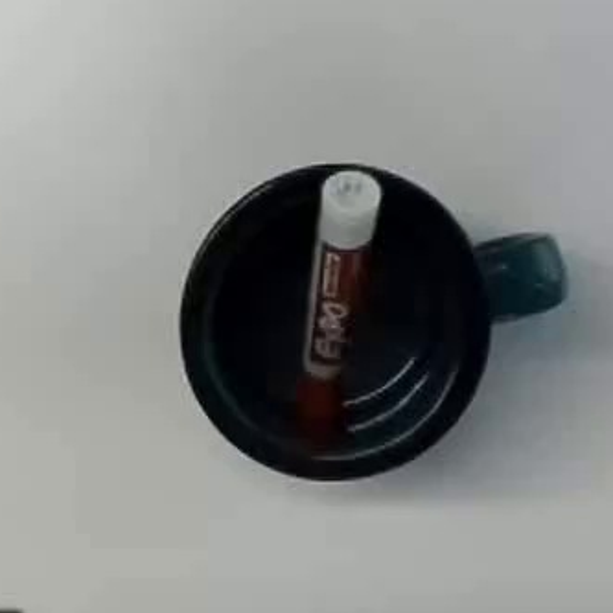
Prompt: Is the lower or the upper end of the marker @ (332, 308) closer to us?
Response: The upper end.

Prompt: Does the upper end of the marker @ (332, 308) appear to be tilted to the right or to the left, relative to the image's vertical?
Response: To the right.

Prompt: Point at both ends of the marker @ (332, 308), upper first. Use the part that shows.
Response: (354, 169) and (312, 441)

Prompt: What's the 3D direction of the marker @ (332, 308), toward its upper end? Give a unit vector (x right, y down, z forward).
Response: x=0.08, y=-0.66, z=-0.75

